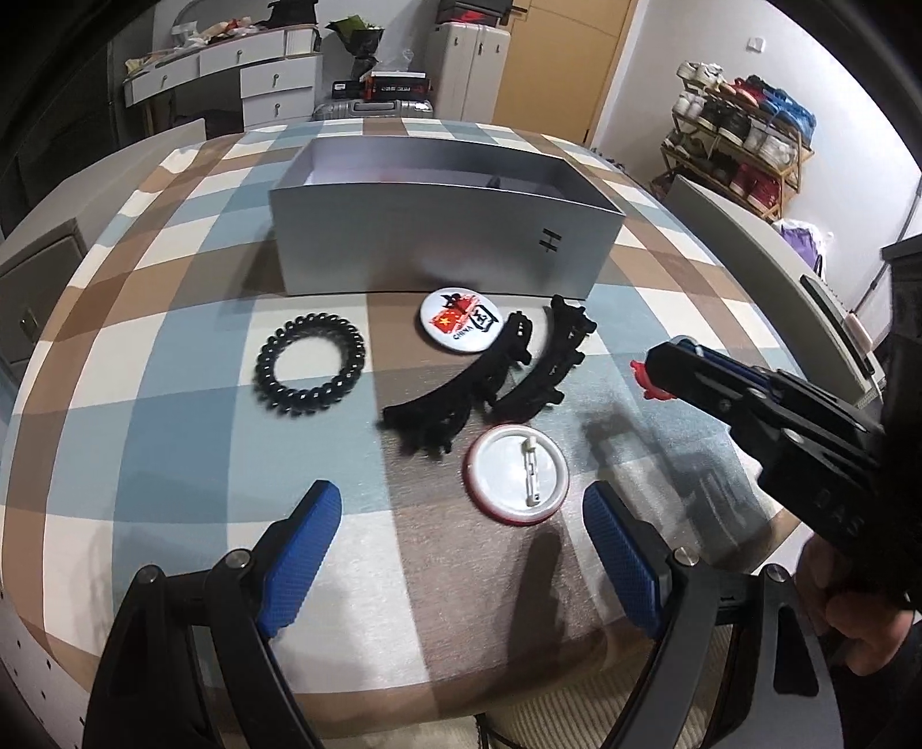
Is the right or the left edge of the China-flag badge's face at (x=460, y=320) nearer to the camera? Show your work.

Normal (right, down, forward): [0.22, -0.52, -0.82]
Result: Left

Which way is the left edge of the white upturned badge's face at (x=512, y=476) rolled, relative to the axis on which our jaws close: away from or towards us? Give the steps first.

Normal (right, down, forward): [0.19, -0.61, -0.77]
Line between the fingertips: [1.00, 0.01, 0.01]
Result: Towards

